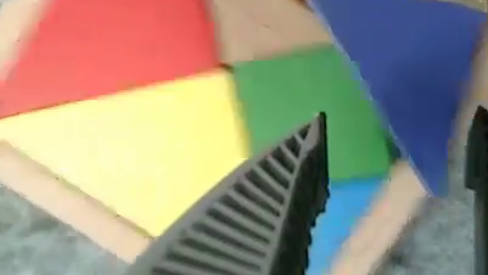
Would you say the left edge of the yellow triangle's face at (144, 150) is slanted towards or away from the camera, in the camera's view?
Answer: away
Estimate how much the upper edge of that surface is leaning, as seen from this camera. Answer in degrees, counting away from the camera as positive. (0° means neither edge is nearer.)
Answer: -16
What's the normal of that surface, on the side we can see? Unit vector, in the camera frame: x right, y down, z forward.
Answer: (-0.33, 0.23, -0.92)
